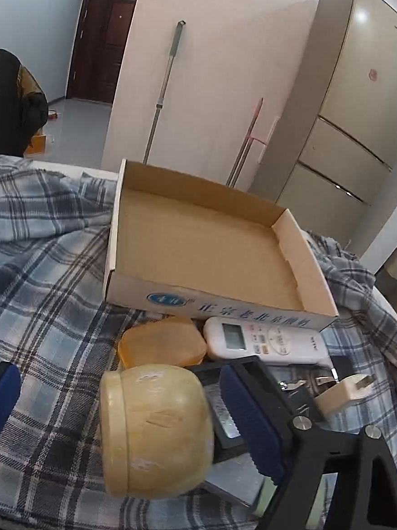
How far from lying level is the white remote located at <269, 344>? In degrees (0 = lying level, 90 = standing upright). 1°
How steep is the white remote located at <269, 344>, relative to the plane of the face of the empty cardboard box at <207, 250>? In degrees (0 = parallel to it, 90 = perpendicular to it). 1°
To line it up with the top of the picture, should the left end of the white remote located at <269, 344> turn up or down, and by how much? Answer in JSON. {"turn": "down", "degrees": 8}
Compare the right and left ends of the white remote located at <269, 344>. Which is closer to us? left
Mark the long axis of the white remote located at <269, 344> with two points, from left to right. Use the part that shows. <202, 334> and <335, 353>
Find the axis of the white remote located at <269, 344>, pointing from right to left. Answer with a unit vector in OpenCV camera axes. x=-0.92, y=-0.21, z=-0.33
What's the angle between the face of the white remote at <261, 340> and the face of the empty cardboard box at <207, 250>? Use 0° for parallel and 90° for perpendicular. 2°
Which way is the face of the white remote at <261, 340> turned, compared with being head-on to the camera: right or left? right
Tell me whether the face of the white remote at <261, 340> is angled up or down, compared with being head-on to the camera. up
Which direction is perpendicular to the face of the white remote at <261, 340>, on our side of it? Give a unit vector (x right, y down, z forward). x=0.38, y=-0.69, z=-0.62
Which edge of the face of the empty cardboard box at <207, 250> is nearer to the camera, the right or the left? left
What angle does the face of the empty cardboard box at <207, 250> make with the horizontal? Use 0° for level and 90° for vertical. 3°
